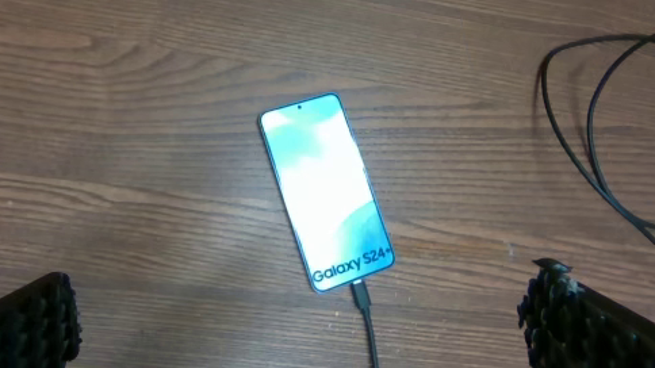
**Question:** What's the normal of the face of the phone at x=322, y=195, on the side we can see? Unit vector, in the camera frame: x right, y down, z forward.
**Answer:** (0.22, -0.08, -0.97)

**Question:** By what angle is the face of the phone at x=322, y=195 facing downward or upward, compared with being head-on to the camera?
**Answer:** 3 degrees up

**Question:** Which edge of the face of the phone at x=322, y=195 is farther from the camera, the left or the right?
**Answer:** right

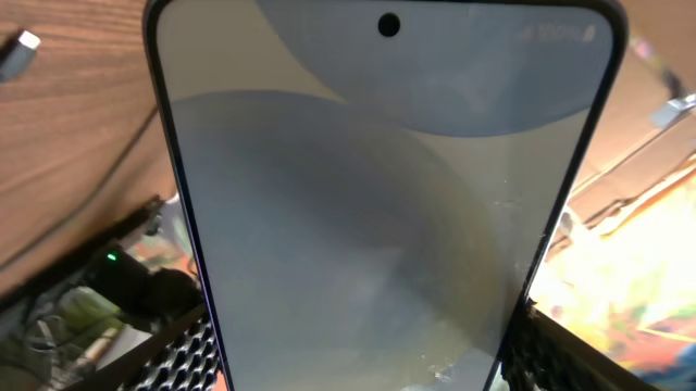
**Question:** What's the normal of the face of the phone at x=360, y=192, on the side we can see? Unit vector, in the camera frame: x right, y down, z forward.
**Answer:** (-0.02, 0.46, -0.89)

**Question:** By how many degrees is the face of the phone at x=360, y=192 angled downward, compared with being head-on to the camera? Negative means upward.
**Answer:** 27

